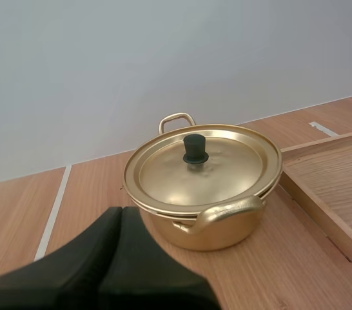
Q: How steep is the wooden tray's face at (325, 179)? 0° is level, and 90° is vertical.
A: 1°
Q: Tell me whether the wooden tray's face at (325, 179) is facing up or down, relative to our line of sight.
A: up
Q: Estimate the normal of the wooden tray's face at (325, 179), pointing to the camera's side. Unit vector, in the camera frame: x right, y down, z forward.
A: [-0.17, -0.85, -0.50]
